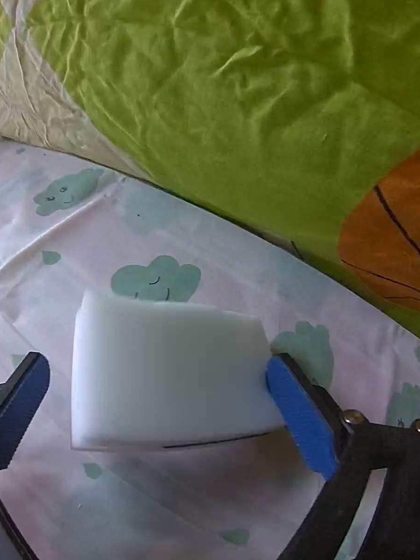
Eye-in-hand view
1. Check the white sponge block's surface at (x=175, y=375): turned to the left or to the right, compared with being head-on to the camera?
right
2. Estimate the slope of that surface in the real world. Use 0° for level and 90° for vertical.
7°
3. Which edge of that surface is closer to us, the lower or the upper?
lower
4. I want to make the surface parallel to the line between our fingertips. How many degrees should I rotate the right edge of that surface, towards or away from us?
turn it 11° towards us
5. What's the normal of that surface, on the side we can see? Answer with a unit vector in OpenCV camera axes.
x=0.32, y=-0.63, z=-0.71
